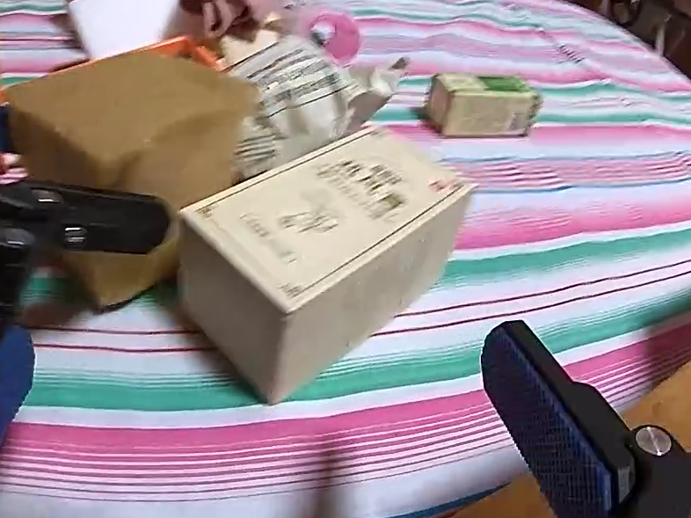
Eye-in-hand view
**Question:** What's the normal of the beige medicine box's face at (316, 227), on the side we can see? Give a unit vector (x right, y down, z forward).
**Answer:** x=0.17, y=-0.70, z=-0.70

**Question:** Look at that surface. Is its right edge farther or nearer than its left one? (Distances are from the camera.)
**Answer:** farther

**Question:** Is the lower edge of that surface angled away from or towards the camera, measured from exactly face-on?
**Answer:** towards the camera

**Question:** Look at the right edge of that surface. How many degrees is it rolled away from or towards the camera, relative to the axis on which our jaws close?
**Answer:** away from the camera by 3 degrees

